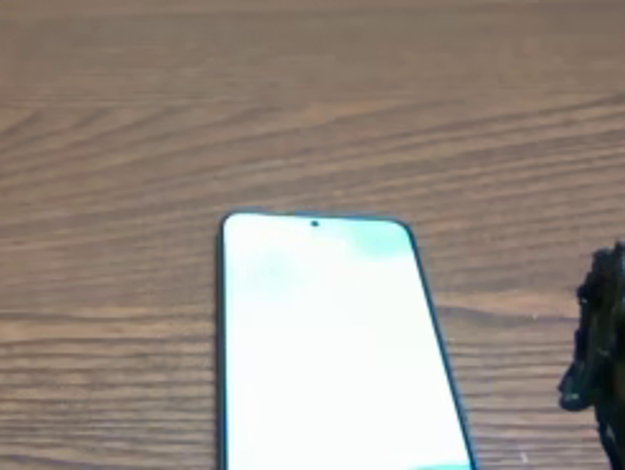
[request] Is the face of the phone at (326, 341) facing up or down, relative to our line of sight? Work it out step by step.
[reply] Normal (right, down, forward): x=0.14, y=-0.69, z=-0.71
Result: up
